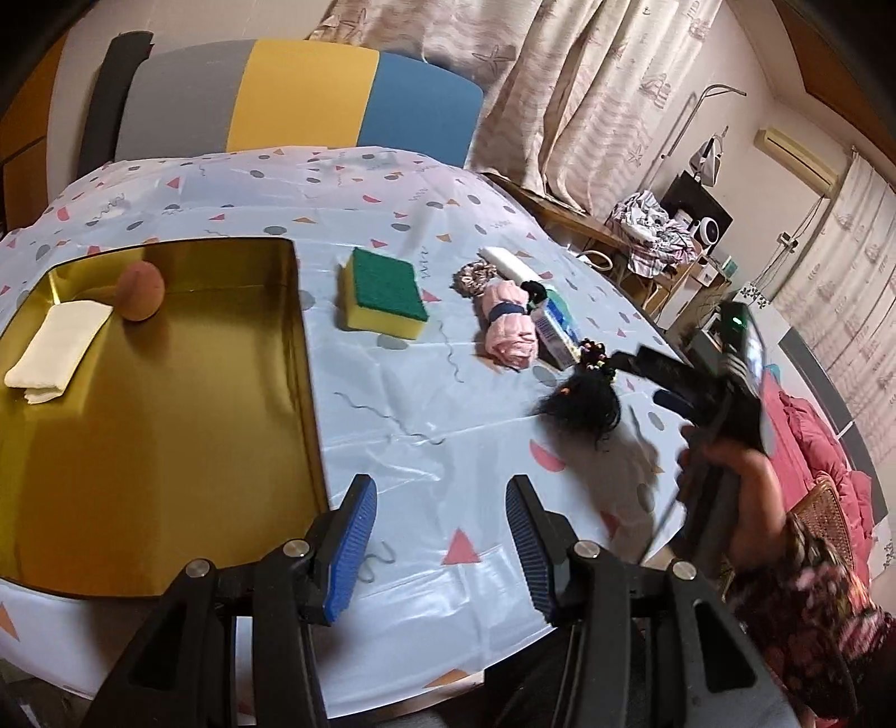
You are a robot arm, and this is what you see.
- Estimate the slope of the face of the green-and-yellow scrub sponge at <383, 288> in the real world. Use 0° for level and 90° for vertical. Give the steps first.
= Normal (right, down, forward): x=0.47, y=-0.66, z=-0.59
Up: x=0.36, y=-0.70, z=-0.62
Result: 7°
